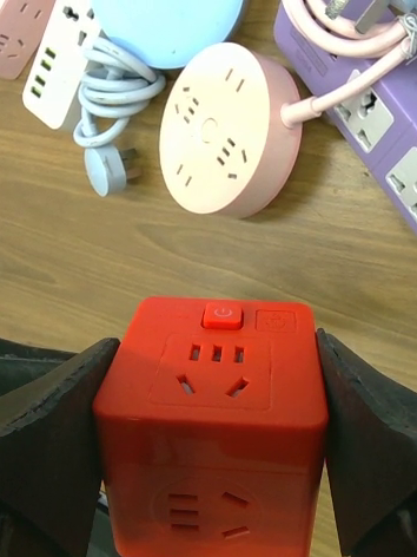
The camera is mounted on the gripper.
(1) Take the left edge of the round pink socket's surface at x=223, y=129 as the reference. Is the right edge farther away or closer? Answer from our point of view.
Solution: closer
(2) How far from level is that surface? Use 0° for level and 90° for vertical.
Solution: 20°
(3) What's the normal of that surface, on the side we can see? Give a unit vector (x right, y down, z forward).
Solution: (-0.76, 0.01, -0.65)
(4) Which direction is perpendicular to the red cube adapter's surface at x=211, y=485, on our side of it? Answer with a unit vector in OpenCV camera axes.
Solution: (-0.13, 0.43, -0.89)
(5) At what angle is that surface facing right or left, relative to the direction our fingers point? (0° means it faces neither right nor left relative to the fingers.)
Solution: 5° left
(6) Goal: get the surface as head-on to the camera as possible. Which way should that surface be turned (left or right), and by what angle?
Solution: turn it 10° right
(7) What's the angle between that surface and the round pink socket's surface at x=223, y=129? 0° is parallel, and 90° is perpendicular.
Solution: 47°
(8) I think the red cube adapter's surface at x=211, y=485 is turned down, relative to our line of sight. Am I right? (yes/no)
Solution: yes
